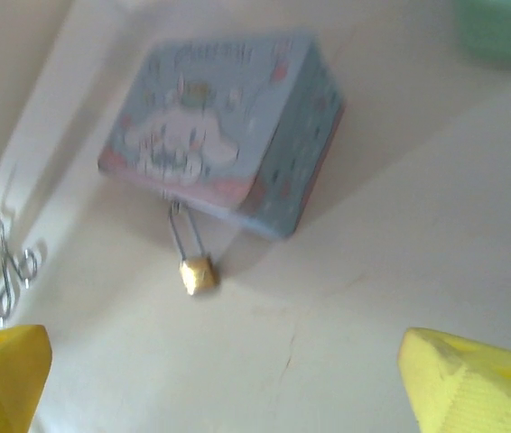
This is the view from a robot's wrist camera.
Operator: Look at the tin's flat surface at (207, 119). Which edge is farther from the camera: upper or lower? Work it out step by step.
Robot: Normal (right, down, forward): (-0.50, -0.30, -0.81)
Result: Upper.
